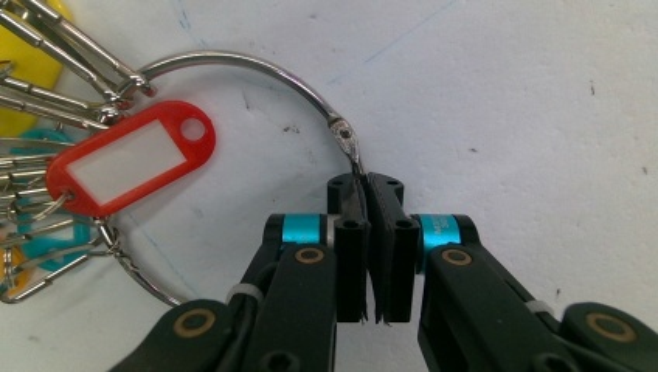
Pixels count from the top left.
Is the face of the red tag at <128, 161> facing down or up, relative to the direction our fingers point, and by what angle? 1 degree down
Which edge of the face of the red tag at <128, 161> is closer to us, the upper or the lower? upper
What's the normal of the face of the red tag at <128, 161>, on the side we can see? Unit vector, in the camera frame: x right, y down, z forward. (0.32, 0.30, -0.90)
